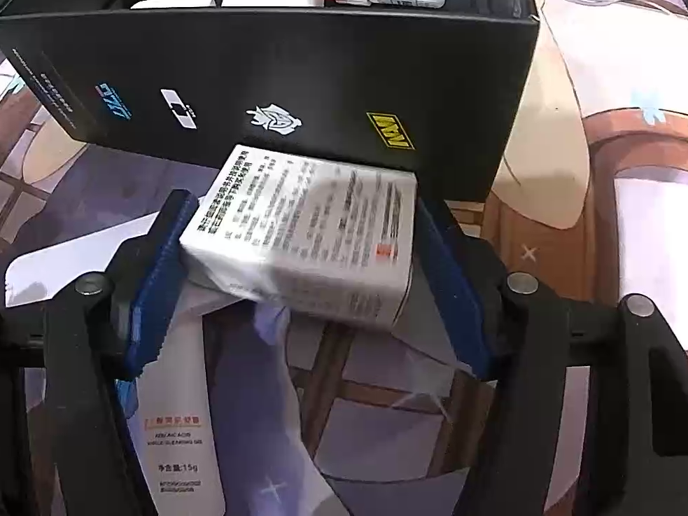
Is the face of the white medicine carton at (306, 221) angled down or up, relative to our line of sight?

Up

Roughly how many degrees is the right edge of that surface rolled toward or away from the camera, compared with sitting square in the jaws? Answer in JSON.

{"direction": "away", "degrees": 3}

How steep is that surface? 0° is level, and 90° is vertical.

19°

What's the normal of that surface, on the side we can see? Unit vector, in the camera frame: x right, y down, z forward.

(0.11, -0.56, -0.82)

